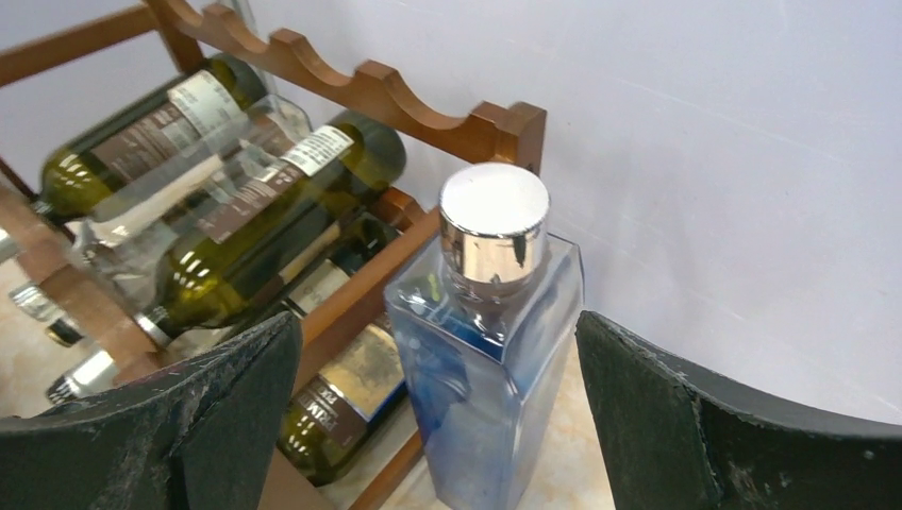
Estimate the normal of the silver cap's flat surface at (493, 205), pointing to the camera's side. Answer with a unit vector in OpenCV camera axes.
x=-0.02, y=-0.63, z=-0.77

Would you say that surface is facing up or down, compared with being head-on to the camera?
Up

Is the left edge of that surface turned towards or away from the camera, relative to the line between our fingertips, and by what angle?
Away by 2°

